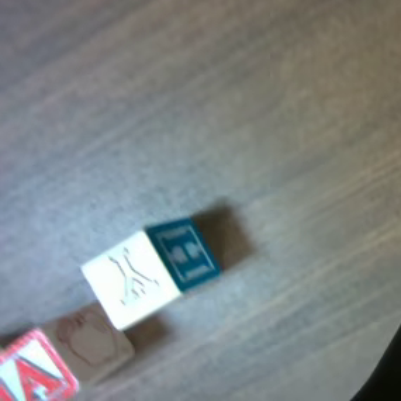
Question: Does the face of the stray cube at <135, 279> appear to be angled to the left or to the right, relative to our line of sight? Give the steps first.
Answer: Normal (right, down, forward): (-0.52, 0.13, -0.85)
Result: left

